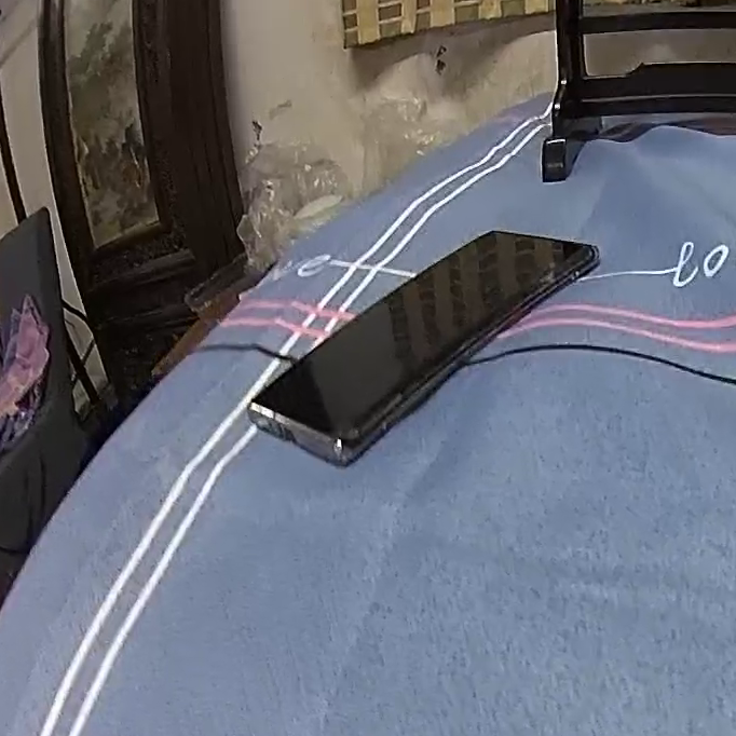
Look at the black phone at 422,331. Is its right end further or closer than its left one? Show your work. Ends: right 585,227; left 273,453
Axis, left to right (right, down, forward): [0.74, -0.53, 0.41]
Result: further
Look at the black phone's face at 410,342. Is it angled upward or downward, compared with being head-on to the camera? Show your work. Normal (right, down, forward): [-0.31, -0.81, -0.49]
Result: up
